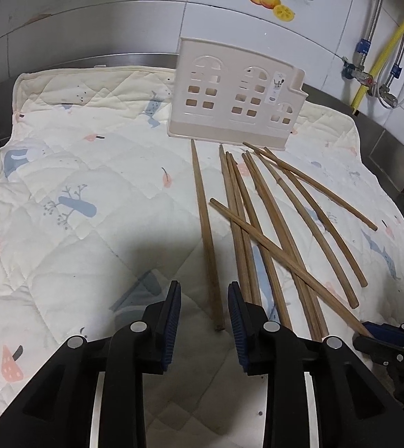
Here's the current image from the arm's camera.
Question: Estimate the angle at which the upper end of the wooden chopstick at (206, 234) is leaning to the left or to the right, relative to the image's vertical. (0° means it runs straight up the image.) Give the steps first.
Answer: Ends: upper (192, 139); lower (220, 330)
Result: 8° to the left.

